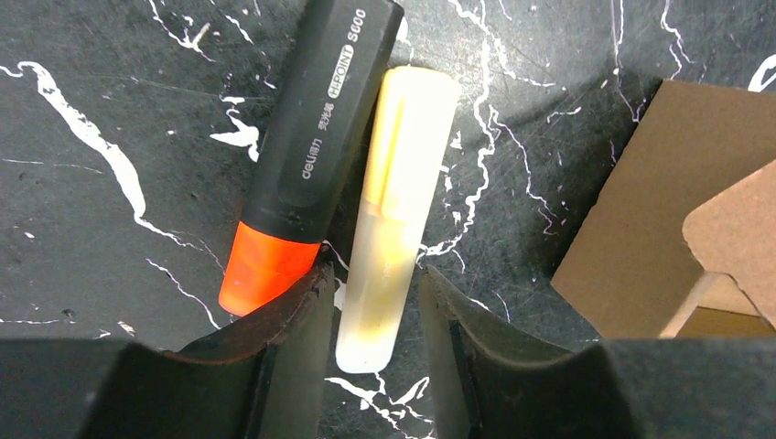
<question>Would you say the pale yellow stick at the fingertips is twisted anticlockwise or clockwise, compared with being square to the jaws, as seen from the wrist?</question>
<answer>clockwise</answer>
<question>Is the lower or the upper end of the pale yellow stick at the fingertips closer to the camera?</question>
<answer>the upper end</answer>
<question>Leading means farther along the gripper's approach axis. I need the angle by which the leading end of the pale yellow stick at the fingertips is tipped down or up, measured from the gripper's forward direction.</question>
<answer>up by 62 deg</answer>
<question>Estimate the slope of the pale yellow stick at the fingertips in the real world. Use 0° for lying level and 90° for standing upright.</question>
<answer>4 deg</answer>
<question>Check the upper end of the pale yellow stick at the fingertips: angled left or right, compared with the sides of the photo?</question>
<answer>right</answer>
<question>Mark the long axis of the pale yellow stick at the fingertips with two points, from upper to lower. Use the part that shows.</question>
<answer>(423,67) and (355,374)</answer>
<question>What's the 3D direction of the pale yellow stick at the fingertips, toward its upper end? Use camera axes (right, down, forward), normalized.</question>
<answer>[0.20, -0.91, -0.36]</answer>
